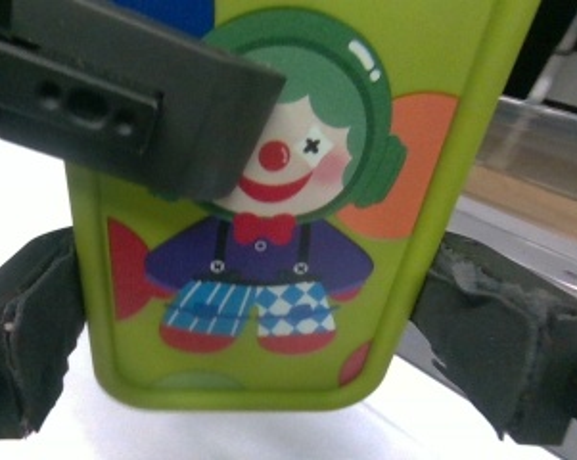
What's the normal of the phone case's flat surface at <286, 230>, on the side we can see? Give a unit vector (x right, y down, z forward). (0.18, 0.47, -0.86)
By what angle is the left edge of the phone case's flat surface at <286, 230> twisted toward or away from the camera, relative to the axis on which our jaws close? 0°
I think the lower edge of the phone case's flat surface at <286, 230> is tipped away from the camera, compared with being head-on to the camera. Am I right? yep
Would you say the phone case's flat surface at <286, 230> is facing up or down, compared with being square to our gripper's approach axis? down
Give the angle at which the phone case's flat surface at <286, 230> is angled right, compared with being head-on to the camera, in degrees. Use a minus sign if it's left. 11
